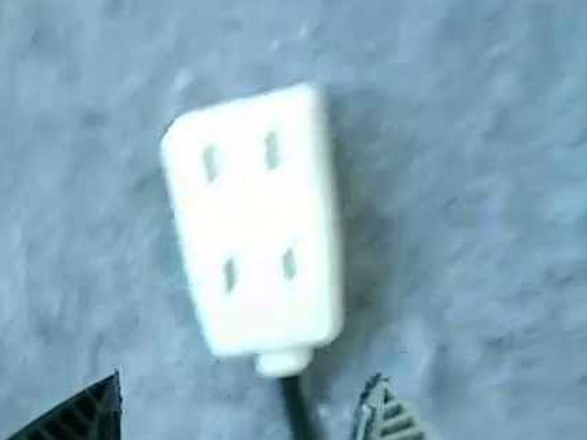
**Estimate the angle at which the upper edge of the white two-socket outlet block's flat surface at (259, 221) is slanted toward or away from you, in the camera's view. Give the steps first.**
Normal (right, down, forward): [-0.10, 0.13, -0.99]
Result: 8 degrees toward.

